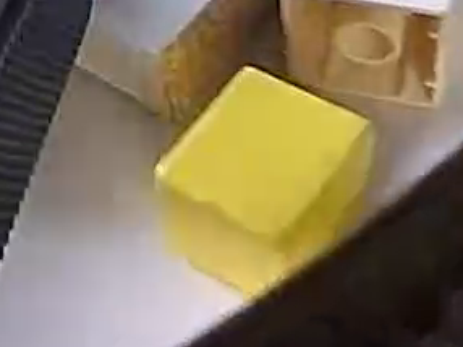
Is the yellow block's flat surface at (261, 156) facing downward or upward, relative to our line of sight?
Upward
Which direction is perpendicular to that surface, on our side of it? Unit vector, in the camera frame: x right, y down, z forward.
x=-0.07, y=-0.49, z=-0.87
